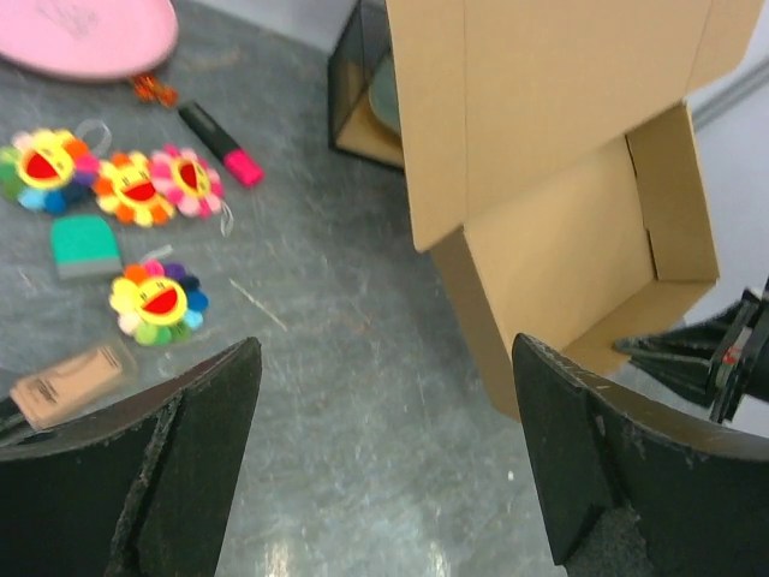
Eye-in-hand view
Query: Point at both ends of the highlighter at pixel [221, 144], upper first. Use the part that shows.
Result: [182, 103] and [257, 183]
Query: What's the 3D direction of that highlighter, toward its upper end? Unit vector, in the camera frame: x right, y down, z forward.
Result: [-0.69, -0.73, 0.03]
